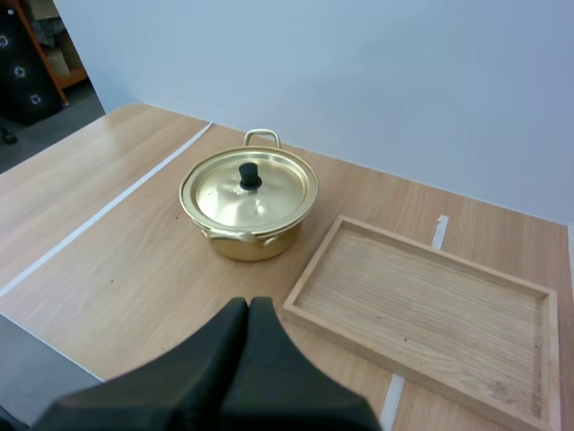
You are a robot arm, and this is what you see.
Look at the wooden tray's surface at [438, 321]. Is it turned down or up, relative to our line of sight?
up
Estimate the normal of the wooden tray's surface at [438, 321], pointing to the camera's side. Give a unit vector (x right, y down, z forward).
x=-0.02, y=-0.65, z=-0.76
